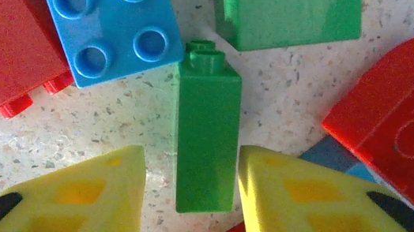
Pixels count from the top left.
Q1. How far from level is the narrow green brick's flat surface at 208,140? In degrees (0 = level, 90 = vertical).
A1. 2 deg

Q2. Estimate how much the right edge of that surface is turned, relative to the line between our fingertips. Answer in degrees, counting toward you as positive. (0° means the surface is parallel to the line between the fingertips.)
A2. -7

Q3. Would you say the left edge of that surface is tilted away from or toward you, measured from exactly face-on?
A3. Toward me

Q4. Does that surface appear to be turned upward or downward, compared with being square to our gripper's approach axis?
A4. Upward

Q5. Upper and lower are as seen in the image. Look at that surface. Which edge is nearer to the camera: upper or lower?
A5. The upper edge

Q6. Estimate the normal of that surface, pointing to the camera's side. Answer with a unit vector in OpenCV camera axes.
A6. x=0.17, y=0.41, z=-0.90

